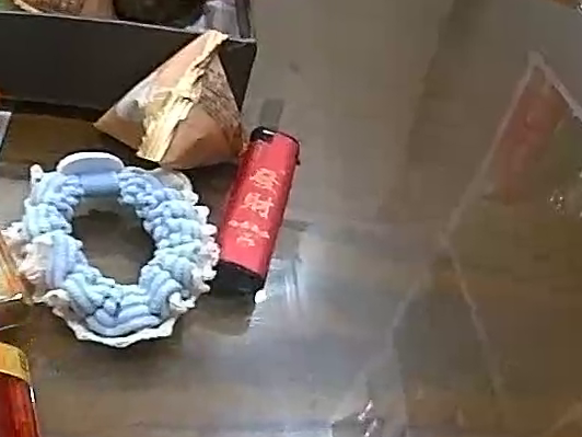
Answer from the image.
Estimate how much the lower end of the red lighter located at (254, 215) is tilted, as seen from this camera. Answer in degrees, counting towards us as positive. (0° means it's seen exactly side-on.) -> 50
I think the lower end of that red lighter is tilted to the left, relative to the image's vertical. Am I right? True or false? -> True
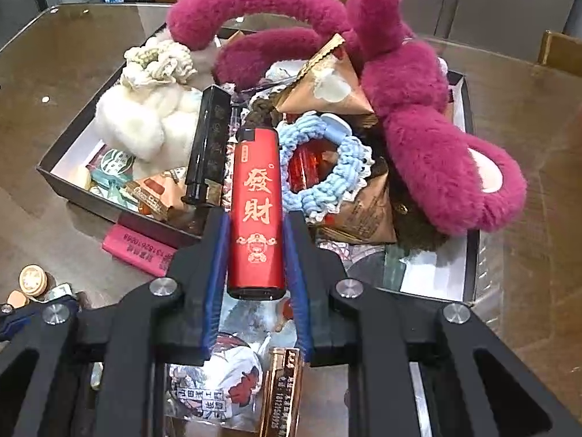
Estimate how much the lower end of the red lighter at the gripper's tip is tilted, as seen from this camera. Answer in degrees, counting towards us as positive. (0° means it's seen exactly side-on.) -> 29
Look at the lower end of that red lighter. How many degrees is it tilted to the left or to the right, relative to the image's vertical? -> 1° to the right
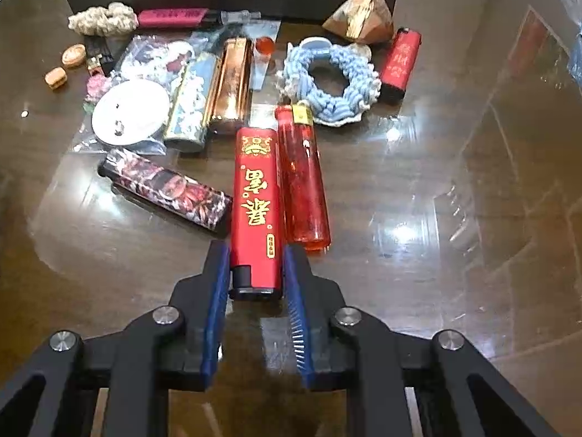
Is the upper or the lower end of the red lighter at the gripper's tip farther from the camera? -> The upper end
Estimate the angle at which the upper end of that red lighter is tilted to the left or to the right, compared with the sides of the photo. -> 1° to the right
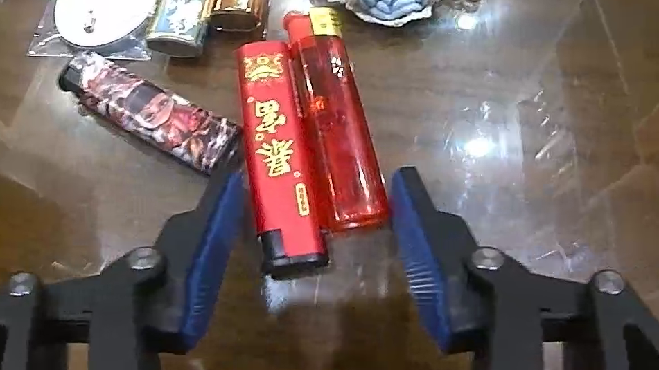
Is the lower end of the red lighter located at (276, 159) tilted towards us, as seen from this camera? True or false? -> True
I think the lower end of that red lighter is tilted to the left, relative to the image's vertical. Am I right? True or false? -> False
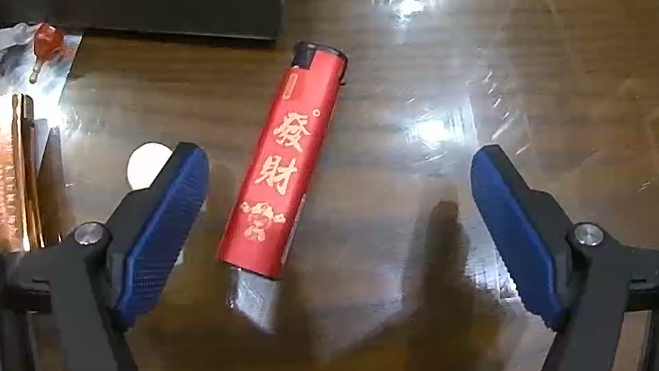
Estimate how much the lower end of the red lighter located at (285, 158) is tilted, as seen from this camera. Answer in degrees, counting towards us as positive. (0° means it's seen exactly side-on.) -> 17
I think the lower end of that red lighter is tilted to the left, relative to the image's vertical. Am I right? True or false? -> True
